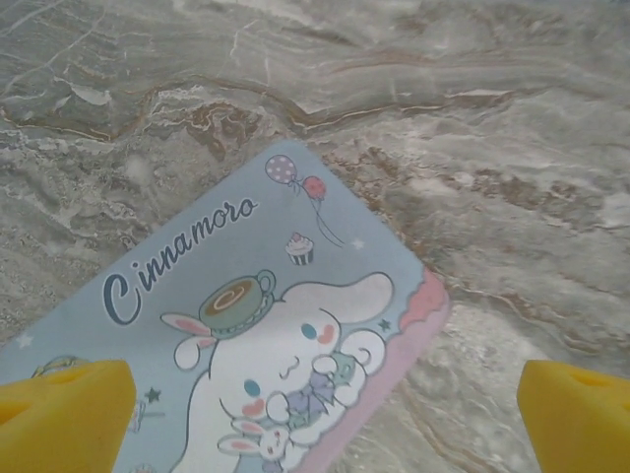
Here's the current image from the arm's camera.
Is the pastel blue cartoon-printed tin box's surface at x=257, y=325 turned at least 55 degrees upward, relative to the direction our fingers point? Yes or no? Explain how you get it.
Normal (right, down, forward): (0.17, -0.31, -0.94)
Fingers: (0.02, -0.43, 0.90)
Result: No.

